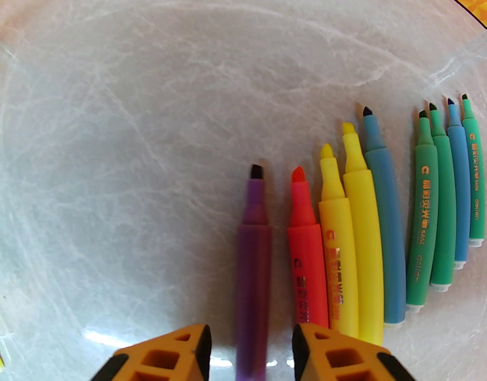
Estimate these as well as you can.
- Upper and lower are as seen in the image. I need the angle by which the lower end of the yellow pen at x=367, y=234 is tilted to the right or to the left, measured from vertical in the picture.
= Right by 6°.
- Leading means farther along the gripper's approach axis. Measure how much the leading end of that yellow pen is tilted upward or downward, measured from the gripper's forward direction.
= Up by 57°.
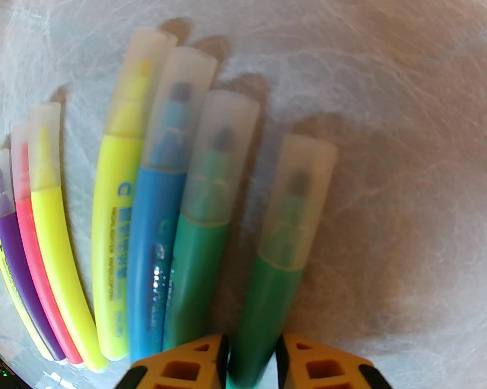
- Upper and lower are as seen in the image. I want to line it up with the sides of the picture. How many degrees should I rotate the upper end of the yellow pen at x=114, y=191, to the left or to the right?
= Turn it left by 7°.
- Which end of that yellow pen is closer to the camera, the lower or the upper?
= Upper.
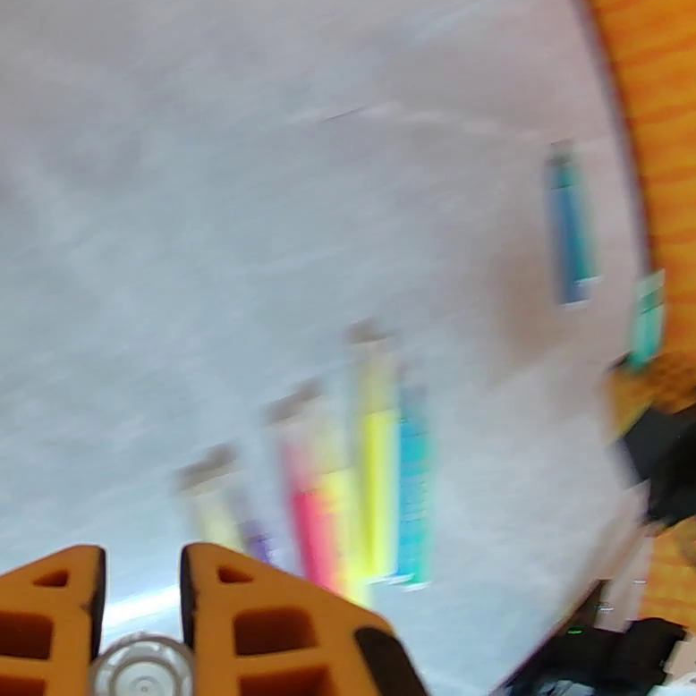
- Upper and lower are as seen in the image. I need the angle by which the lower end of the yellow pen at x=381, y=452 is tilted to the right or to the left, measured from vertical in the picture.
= Right by 1°.
